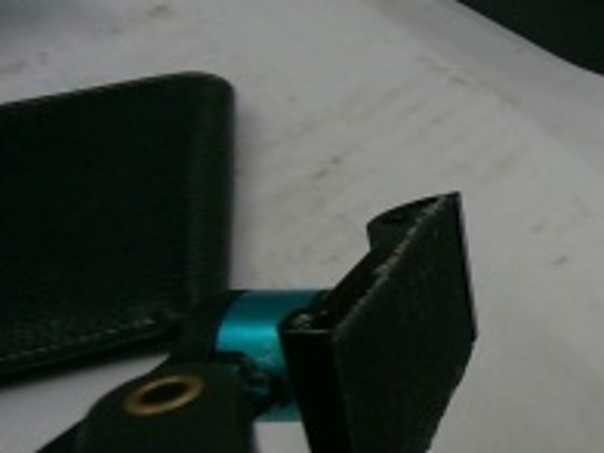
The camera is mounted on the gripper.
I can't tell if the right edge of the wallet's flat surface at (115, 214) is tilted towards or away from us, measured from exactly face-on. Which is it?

towards us

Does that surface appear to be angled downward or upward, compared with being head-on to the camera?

upward

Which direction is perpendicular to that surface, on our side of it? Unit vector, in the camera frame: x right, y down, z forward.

x=-0.30, y=-0.65, z=-0.70

